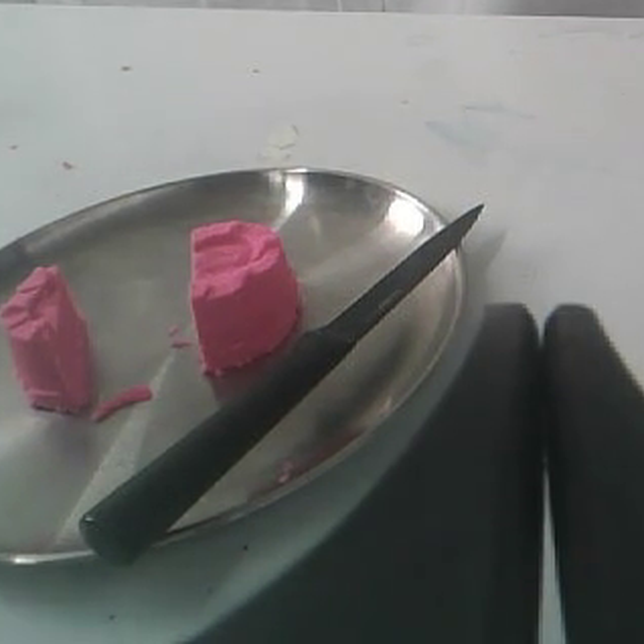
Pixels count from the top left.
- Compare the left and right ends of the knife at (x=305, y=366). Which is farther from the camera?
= The right end
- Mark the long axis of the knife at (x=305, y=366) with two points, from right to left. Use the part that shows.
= (x=483, y=208) and (x=95, y=553)
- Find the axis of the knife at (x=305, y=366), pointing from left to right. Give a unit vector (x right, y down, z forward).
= [0.61, -0.51, 0.61]
